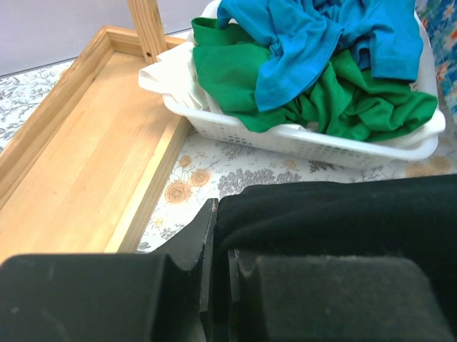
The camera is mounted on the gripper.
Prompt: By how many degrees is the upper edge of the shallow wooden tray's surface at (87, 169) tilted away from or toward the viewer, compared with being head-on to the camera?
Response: 32° away

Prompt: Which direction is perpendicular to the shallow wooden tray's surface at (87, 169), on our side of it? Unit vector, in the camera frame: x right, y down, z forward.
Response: x=-0.02, y=-0.48, z=-0.88

